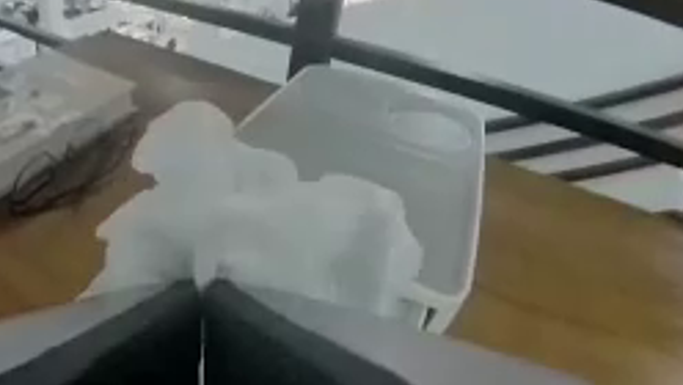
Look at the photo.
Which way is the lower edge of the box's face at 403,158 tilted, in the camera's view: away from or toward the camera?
Toward the camera.

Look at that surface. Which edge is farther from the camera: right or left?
The right edge.

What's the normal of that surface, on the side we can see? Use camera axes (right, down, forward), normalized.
[0.24, -0.67, -0.70]

